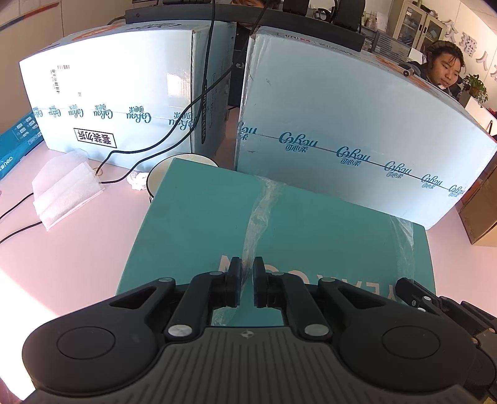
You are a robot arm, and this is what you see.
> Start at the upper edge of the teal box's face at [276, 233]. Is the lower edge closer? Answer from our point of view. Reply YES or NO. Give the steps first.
Normal (right, down, forward): [0.18, -0.53, -0.83]
Result: YES
